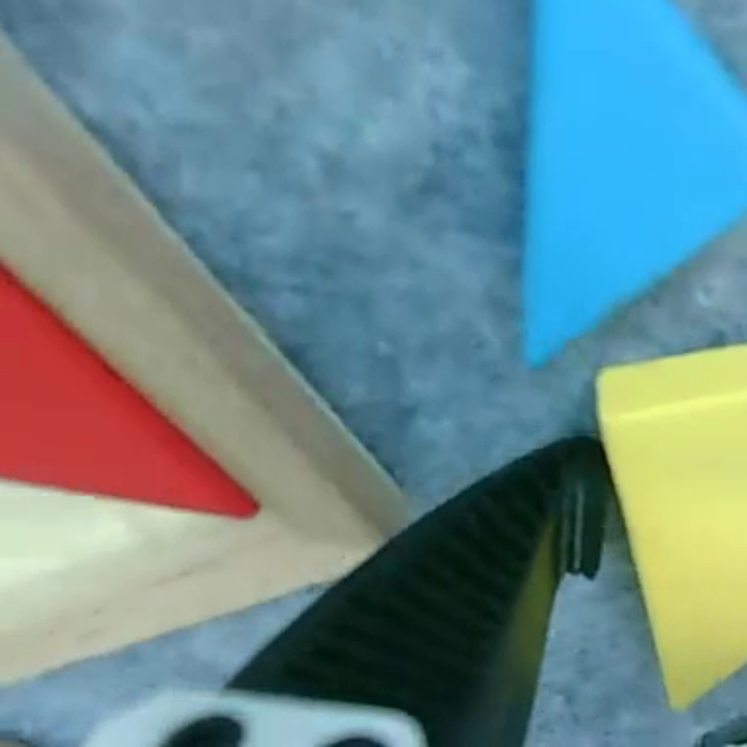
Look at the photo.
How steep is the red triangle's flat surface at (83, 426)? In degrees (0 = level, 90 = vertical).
2°

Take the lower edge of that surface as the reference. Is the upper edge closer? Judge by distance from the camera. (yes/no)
yes

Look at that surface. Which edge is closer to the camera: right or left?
right

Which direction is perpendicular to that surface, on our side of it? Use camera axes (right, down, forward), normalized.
(-0.09, 0.66, -0.74)

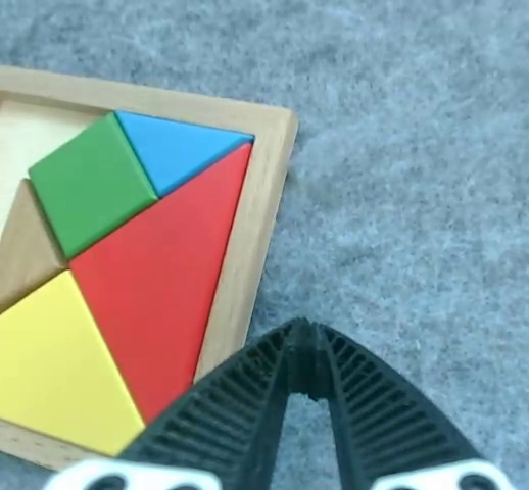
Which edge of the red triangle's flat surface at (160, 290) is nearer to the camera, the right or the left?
right

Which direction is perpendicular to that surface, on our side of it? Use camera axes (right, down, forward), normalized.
(-0.27, -0.14, -0.95)

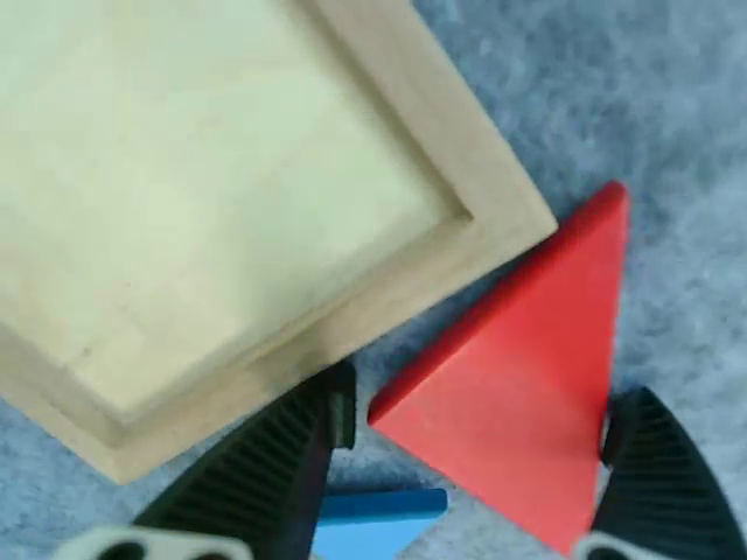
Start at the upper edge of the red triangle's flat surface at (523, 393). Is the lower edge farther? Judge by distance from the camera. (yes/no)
yes

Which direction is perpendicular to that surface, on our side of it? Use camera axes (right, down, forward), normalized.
(-0.10, 0.47, -0.87)

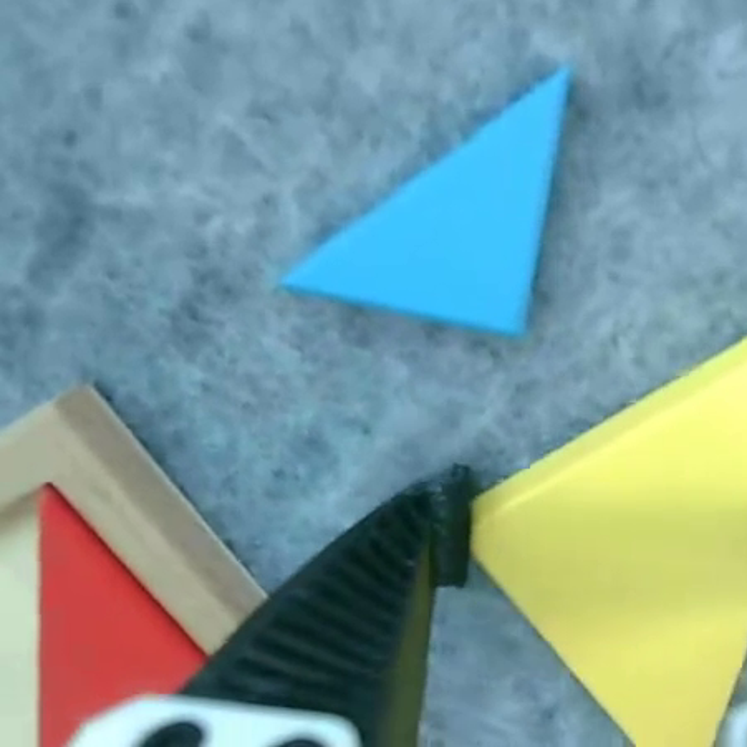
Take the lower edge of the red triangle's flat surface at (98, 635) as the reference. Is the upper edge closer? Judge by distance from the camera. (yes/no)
yes

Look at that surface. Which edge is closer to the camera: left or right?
right

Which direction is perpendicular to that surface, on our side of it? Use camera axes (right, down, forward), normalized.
(-0.23, 0.39, -0.89)

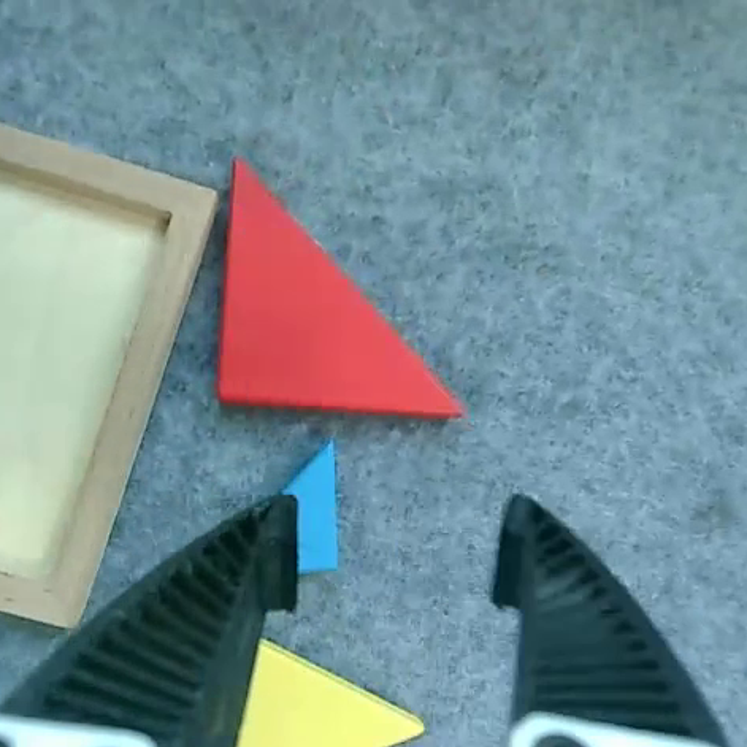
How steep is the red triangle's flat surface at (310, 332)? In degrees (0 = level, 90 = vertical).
2°

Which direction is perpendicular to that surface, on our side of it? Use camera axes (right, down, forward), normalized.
(0.20, -0.17, -0.97)

